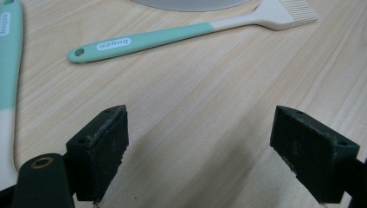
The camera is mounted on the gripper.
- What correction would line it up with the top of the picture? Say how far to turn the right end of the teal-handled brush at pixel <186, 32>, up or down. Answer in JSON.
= {"turn": "down", "degrees": 11}
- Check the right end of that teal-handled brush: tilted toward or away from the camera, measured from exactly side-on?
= away
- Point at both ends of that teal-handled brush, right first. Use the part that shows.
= <318, 6> and <67, 57>
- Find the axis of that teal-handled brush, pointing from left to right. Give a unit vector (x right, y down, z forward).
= [0.95, -0.26, 0.17]
